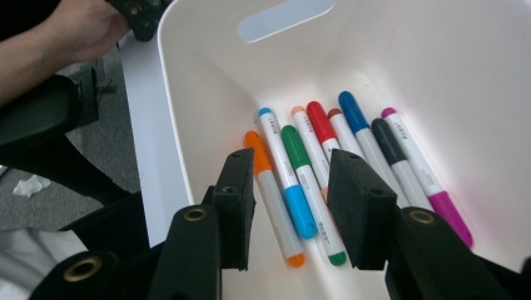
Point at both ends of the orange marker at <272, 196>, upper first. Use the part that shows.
<251, 130> and <295, 267>
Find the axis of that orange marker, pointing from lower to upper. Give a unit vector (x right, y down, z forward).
x=-0.30, y=-0.88, z=0.37
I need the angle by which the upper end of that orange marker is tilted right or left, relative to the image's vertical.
18° left
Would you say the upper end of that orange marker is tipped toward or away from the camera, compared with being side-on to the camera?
away from the camera
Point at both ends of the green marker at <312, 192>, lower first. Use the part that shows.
<340, 264> and <286, 125>
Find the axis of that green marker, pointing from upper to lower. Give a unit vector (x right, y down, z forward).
x=0.30, y=0.88, z=-0.38
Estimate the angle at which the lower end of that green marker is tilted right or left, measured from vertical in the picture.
21° right
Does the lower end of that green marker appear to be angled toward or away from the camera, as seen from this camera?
toward the camera
